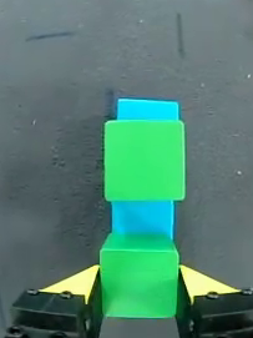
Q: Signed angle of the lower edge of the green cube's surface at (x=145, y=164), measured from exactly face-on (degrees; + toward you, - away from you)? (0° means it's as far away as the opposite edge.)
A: 3
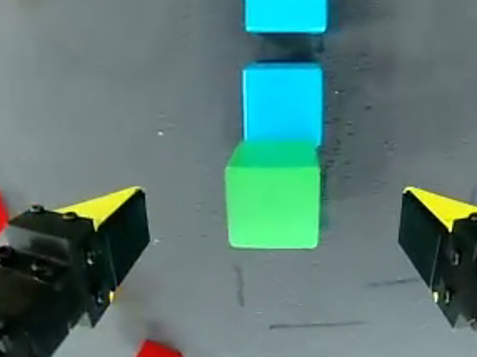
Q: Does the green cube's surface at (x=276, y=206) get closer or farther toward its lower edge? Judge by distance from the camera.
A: farther
